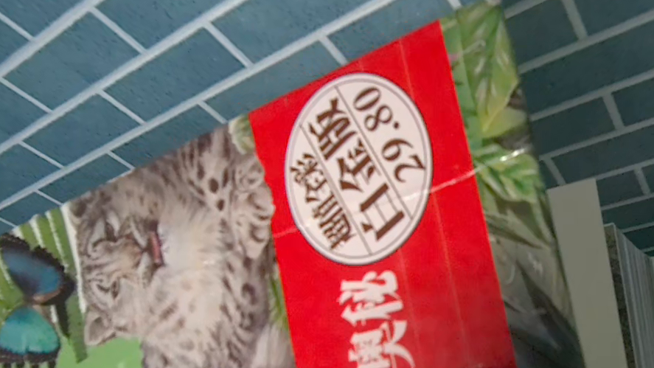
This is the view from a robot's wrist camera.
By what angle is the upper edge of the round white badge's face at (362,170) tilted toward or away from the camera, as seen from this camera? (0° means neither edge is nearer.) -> Away by 13°
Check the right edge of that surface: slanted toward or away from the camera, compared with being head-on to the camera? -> Toward
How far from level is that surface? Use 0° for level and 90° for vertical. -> 27°
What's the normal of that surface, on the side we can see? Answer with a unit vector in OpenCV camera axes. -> [-0.64, -0.16, -0.75]
